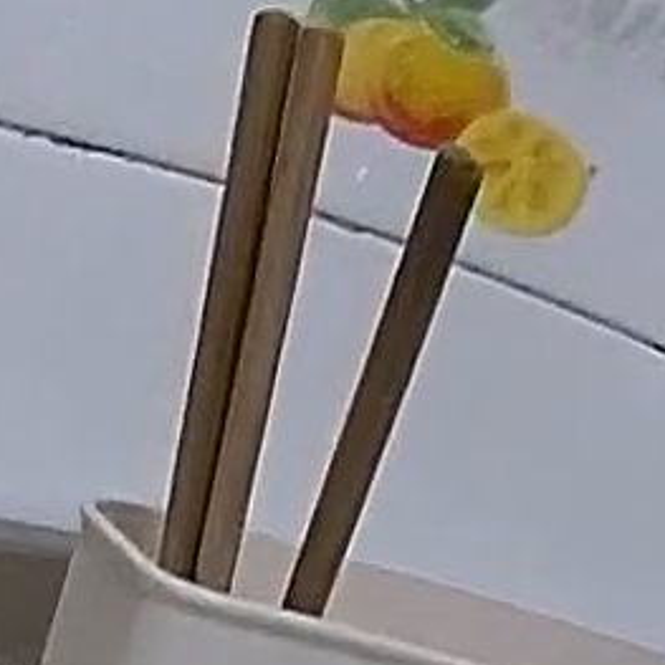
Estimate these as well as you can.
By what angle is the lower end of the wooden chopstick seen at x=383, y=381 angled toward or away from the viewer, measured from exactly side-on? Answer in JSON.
{"direction": "away", "degrees": 30}
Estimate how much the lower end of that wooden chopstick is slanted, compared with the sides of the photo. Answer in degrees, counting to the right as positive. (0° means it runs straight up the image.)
-20
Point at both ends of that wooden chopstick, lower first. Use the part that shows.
x=300, y=613 and x=464, y=151
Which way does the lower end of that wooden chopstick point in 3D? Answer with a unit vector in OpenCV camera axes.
[-0.27, 0.84, 0.47]
